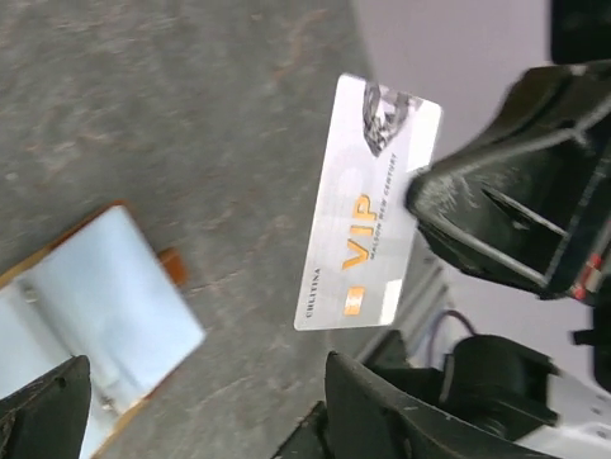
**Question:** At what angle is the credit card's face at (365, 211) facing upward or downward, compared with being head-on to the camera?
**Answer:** 10° downward

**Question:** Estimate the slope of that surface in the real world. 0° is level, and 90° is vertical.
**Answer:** 28°

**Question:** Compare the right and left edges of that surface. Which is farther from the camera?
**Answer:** the right edge

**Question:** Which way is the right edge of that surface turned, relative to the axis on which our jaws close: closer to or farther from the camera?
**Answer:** farther from the camera

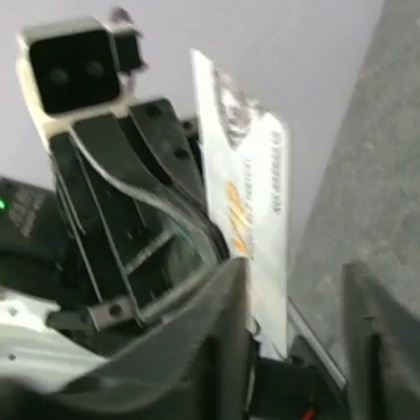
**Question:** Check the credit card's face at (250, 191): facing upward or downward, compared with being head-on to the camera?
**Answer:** downward

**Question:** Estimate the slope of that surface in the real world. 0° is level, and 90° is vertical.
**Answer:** 36°

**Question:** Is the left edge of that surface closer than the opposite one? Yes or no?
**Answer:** no

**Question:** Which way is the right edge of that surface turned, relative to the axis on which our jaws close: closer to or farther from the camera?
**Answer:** closer to the camera

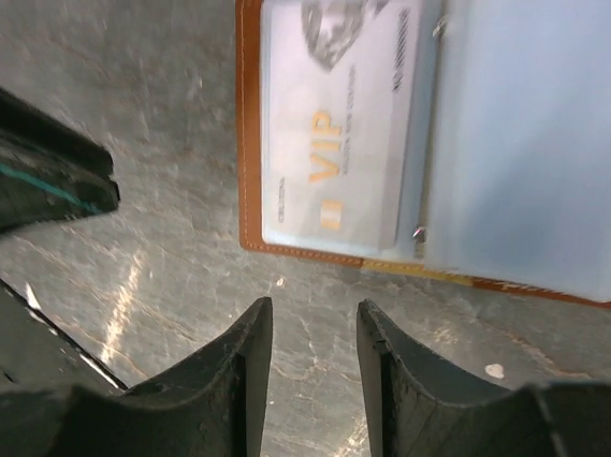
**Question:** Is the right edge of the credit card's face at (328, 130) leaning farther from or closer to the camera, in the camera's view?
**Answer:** closer to the camera

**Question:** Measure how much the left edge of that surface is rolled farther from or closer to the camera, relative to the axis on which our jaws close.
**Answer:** 22° farther from the camera

